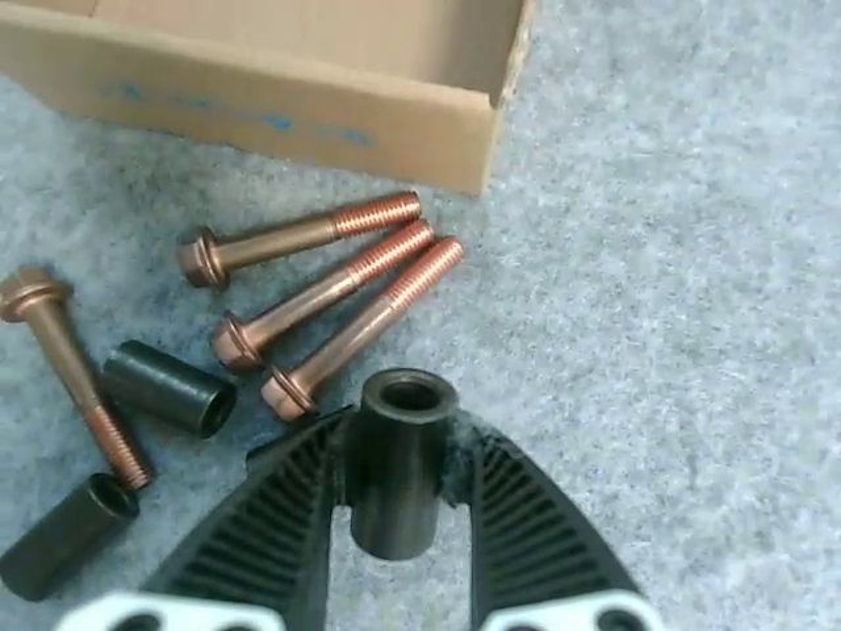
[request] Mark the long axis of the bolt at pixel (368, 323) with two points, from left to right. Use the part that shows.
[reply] (273, 410) and (458, 241)
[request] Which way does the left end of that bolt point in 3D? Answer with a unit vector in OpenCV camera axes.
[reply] [-0.72, 0.67, -0.16]
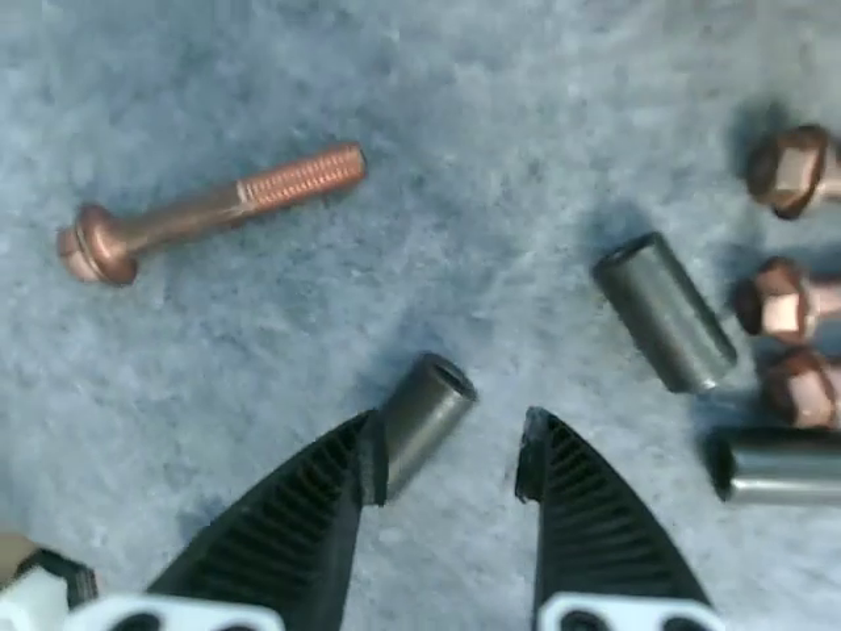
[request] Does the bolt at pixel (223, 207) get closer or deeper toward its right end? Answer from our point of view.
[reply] Closer
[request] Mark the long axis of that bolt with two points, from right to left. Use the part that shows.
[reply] (364, 159) and (63, 262)
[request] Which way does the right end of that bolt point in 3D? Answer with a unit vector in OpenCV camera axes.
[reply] [0.95, -0.30, -0.12]
